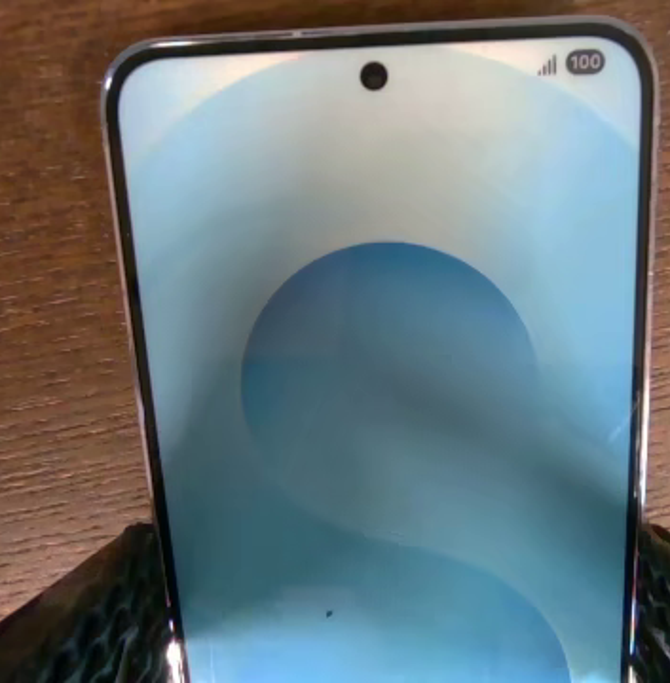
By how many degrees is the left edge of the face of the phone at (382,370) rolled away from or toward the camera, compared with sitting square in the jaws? toward by 1 degree
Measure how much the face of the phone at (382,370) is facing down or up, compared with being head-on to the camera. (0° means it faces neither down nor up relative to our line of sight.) down by 15 degrees
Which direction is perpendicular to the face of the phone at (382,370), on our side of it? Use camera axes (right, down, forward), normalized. [-0.10, 0.22, -0.97]
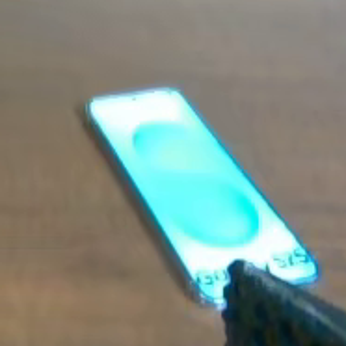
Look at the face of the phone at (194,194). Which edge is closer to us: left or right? left
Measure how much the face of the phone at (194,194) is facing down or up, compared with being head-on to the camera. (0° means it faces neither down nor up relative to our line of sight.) up by 42 degrees
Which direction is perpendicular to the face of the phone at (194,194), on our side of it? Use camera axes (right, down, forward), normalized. [0.27, -0.66, -0.70]
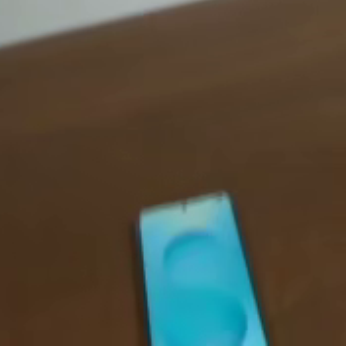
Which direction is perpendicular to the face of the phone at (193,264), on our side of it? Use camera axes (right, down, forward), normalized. [-0.14, -0.67, -0.73]
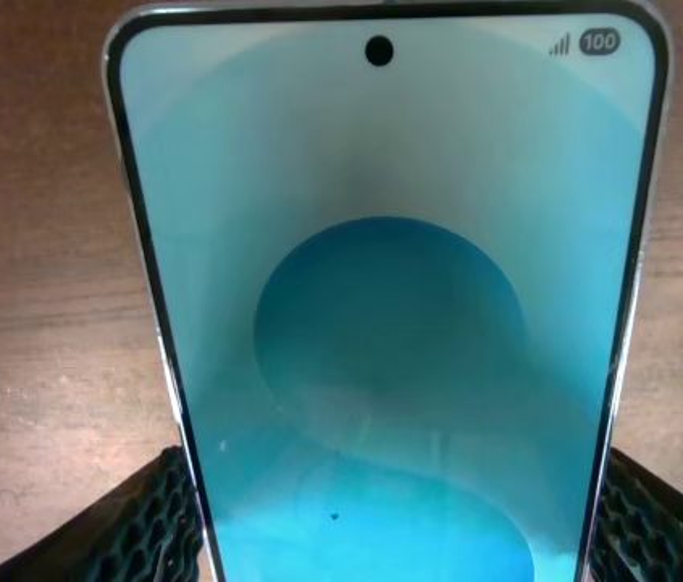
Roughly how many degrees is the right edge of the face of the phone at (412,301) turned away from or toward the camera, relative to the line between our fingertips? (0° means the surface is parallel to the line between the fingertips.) toward by 2 degrees
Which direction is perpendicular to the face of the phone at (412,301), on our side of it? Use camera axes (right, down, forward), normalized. [-0.15, 0.38, -0.92]
